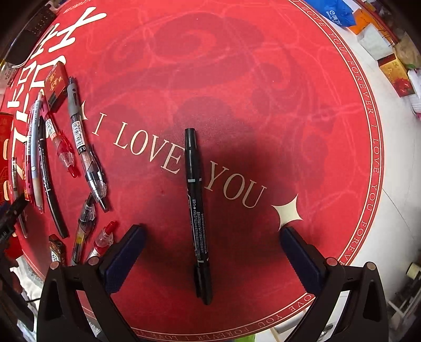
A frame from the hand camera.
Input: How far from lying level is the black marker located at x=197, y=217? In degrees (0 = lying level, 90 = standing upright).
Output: 1°
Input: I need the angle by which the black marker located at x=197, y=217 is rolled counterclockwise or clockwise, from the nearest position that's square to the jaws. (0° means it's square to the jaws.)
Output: Counterclockwise by 4°
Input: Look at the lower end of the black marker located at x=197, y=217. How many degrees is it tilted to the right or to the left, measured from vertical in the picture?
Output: To the right by 5°
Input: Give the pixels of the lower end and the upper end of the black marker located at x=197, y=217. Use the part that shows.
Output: x=206, y=304 and x=191, y=128
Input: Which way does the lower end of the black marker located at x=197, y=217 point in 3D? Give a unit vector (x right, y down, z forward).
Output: x=0.06, y=1.00, z=0.04
